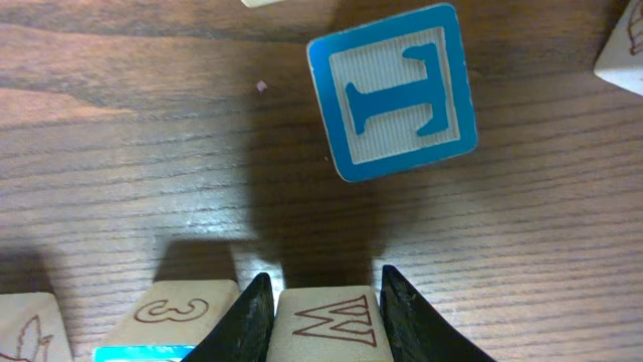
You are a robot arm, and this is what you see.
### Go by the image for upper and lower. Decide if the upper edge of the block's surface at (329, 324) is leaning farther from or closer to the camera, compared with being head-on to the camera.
Farther from the camera.

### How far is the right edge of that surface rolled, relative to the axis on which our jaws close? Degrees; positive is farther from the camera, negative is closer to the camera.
-4

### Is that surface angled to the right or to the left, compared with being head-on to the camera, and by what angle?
5 degrees to the left.

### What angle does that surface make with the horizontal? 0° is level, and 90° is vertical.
87 degrees.

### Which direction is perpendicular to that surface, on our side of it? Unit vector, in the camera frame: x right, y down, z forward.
(-0.07, -0.96, -0.29)

